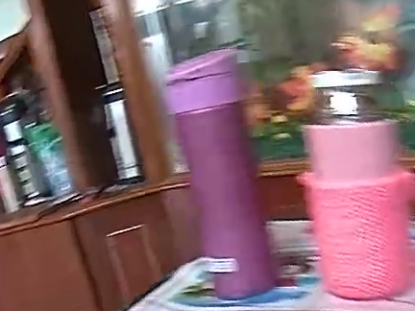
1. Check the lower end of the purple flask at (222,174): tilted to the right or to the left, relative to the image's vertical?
right
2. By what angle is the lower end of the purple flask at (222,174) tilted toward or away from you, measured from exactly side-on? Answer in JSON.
{"direction": "away", "degrees": 7}
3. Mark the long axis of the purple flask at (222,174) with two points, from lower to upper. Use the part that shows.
(247,296) and (195,55)
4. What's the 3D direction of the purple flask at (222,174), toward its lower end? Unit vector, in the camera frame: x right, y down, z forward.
x=0.21, y=0.97, z=0.08
